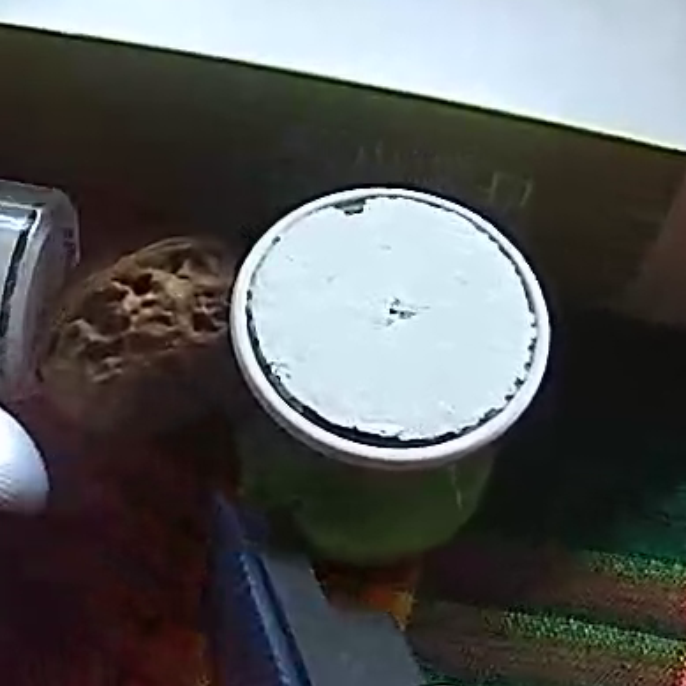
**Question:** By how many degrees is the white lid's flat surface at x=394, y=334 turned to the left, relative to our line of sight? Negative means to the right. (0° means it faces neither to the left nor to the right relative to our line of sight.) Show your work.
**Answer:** Normal (right, down, forward): [0.09, -0.51, -0.86]
Result: -9

